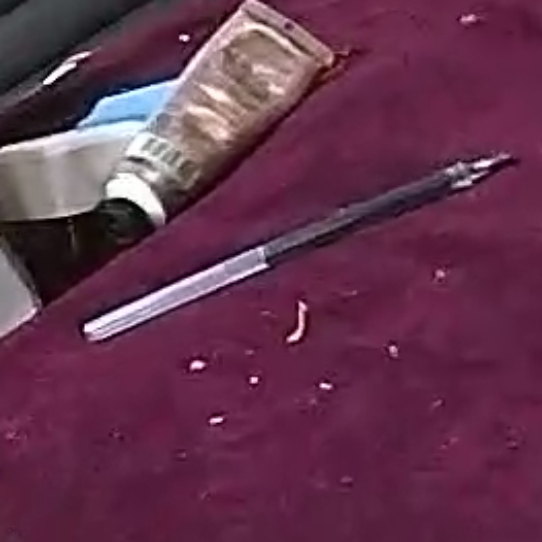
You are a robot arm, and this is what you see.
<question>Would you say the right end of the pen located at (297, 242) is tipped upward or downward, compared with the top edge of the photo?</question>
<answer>up</answer>
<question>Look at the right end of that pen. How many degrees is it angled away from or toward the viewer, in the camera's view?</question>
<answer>toward by 7 deg</answer>
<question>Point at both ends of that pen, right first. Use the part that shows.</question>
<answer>(510, 155) and (85, 336)</answer>
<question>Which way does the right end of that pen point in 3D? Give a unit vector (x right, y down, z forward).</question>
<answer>x=0.90, y=-0.40, z=-0.15</answer>
